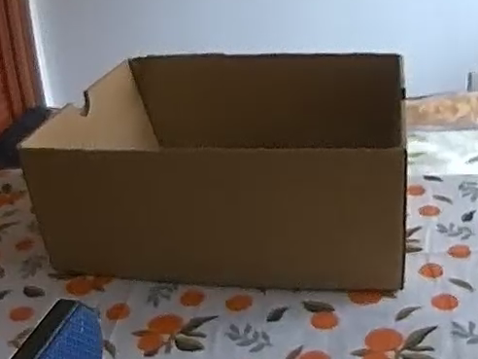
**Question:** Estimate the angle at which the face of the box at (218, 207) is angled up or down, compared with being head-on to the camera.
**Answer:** down by 34°

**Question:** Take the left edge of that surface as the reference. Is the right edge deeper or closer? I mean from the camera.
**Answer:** closer

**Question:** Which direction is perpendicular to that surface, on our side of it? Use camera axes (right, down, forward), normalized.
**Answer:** [-0.22, 0.50, -0.84]

